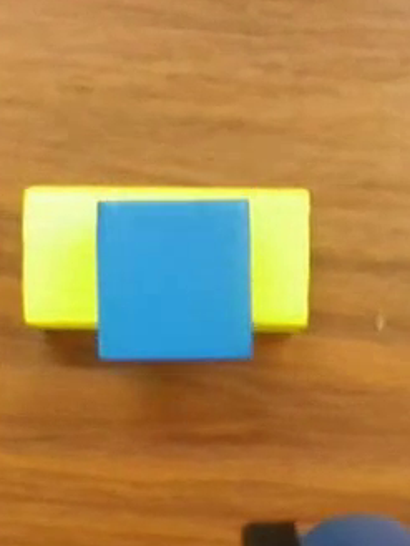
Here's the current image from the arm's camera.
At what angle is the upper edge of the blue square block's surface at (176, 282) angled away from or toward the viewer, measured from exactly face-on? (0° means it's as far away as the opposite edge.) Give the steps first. Normal (right, down, forward): (0.02, -0.08, -1.00)
Result: away from the viewer by 4°
